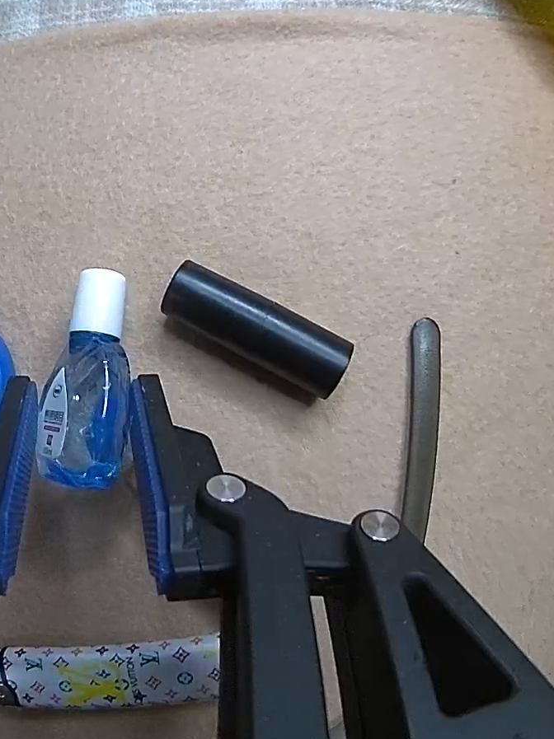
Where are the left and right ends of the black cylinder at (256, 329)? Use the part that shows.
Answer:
(170, 281) and (342, 376)
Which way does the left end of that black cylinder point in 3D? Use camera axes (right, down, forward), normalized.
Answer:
[-0.87, -0.49, -0.04]
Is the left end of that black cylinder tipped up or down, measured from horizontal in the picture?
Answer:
up
